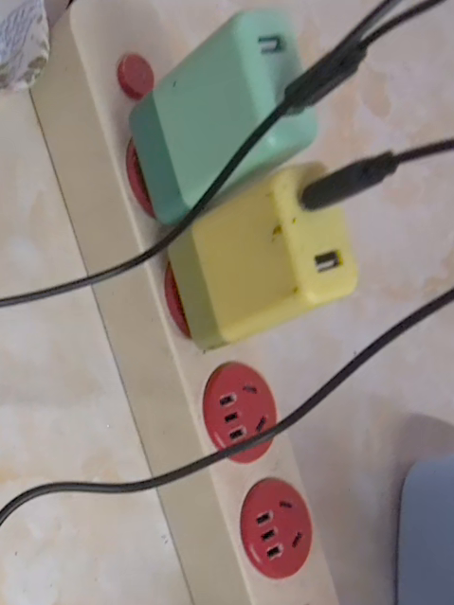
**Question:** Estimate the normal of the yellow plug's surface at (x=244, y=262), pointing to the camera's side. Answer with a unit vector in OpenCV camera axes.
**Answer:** (-0.57, 0.14, -0.81)

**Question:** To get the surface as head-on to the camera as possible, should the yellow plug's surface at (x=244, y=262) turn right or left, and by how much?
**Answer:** turn it 34° right

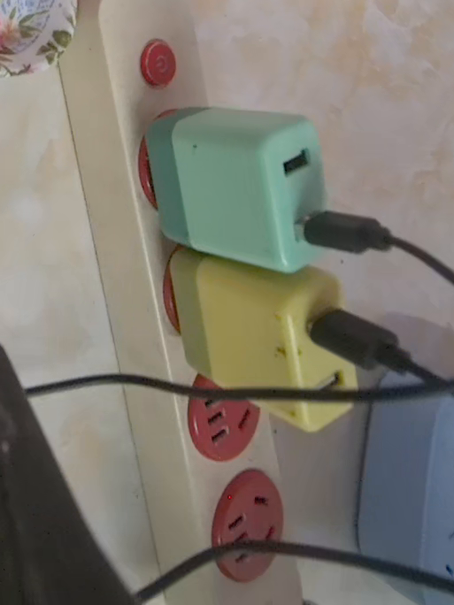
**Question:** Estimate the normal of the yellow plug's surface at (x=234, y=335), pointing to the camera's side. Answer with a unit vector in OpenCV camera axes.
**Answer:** (-0.64, 0.37, -0.67)

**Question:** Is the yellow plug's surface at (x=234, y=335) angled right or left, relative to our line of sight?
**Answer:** left

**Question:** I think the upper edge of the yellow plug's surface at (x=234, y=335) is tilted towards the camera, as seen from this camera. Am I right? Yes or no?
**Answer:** yes

